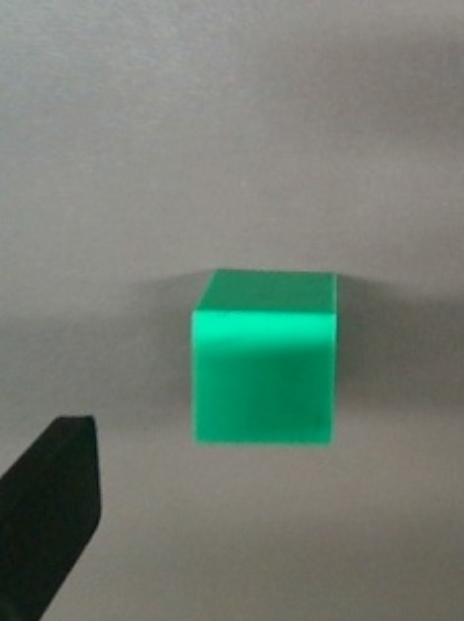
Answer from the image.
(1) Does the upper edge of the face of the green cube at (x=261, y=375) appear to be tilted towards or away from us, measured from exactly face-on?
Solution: Towards.
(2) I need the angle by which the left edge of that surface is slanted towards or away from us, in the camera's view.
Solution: Away by 5 degrees.
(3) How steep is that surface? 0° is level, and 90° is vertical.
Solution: 3 degrees.
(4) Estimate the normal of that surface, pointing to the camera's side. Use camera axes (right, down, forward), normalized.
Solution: [-0.12, 0.28, -0.95]
